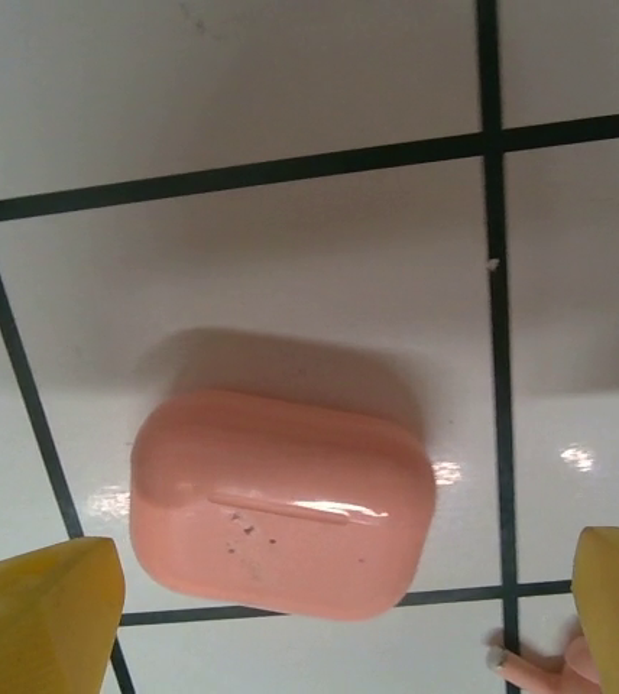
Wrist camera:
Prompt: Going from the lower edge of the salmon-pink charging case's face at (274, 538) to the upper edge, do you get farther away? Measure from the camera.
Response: no

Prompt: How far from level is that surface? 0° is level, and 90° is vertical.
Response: 3°

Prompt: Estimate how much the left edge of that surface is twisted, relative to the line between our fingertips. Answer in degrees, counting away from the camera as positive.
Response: 1

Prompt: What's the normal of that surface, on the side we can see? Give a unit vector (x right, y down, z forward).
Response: [-0.07, 0.37, -0.93]

